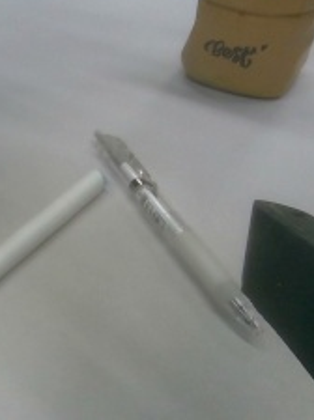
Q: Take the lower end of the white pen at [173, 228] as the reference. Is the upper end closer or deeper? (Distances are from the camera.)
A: deeper
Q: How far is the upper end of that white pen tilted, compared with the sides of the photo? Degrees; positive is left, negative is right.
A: 37
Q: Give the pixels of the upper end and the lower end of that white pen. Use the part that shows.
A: [100, 130] and [256, 339]
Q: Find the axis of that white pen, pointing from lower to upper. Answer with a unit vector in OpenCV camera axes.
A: [-0.49, -0.68, 0.54]
